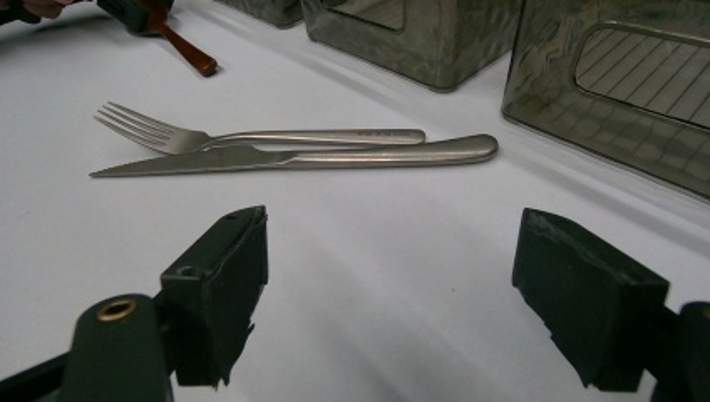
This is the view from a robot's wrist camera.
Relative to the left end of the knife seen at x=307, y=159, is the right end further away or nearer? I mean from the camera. Nearer.
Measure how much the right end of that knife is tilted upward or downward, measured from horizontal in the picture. Up by 2°.
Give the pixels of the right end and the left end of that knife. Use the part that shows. x=498, y=152 and x=90, y=167
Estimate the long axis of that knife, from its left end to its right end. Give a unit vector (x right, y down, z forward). (0.99, -0.02, -0.13)
